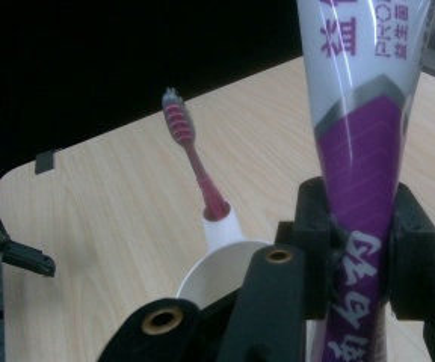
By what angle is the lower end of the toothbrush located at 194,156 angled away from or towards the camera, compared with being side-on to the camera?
away by 40 deg
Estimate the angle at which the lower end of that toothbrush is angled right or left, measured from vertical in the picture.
right by 24 deg
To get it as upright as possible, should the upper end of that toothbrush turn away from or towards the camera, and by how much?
turn it away from the camera by 2 deg
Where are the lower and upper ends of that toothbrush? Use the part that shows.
222,219 and 164,89
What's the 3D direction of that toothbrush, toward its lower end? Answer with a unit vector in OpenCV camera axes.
[0.26, 0.68, 0.69]
